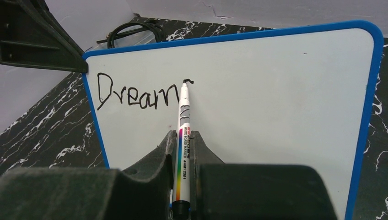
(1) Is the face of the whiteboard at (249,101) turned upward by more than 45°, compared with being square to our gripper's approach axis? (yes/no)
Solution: No.
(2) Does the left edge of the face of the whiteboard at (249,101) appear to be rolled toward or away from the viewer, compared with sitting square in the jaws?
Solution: Away.
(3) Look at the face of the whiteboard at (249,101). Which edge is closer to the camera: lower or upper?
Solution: Upper.
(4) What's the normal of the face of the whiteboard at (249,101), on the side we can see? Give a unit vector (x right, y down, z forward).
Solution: [-0.29, 0.30, -0.91]
